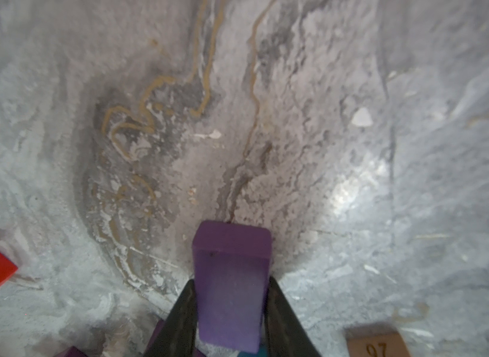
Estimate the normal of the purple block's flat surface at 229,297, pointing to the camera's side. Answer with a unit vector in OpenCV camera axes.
(-0.10, 0.40, -0.91)
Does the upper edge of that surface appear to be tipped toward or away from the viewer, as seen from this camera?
Toward
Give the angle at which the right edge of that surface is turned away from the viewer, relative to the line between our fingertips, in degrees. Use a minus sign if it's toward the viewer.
-8
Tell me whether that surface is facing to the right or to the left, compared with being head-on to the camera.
Left
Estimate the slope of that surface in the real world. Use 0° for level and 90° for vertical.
3°
